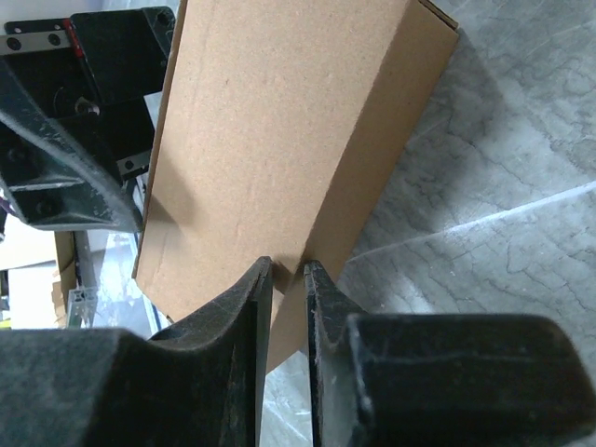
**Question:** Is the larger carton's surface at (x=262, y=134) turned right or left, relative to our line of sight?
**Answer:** left

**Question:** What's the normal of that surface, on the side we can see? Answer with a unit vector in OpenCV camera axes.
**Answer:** x=-0.57, y=0.22, z=-0.79

